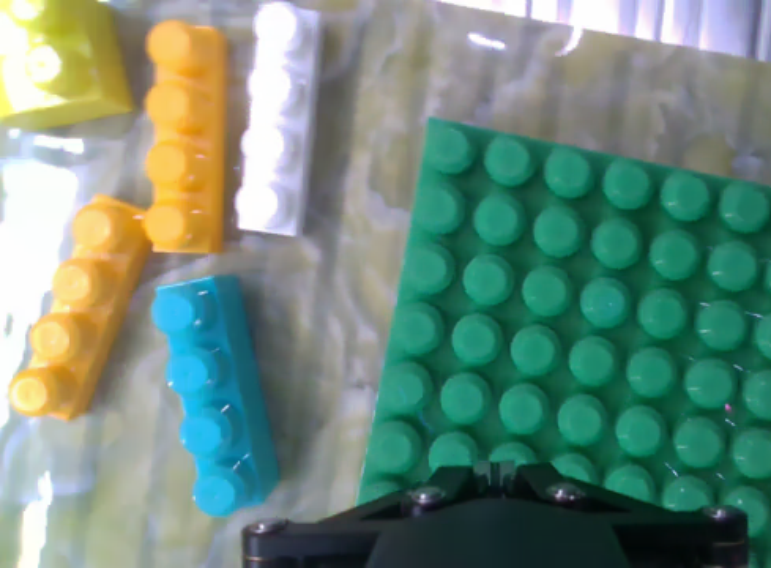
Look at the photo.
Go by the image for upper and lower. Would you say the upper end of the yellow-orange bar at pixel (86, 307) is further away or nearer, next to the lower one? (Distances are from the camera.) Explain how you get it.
Ends: upper (123, 202); lower (48, 419)
Axis, lower to upper (right, down, forward): [0.34, -0.94, -0.11]
Result: nearer
